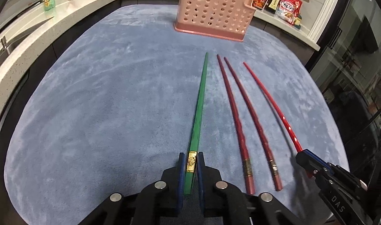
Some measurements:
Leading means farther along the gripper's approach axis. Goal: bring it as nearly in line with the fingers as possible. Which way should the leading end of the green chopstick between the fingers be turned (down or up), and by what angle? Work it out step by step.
Ends: upper x=207, y=52; lower x=186, y=194
Axis, lower to upper (right, down, forward): [0.14, -0.75, 0.64]
Fingers: [-0.01, -0.22, 0.97]
Result: turn it down by 37°
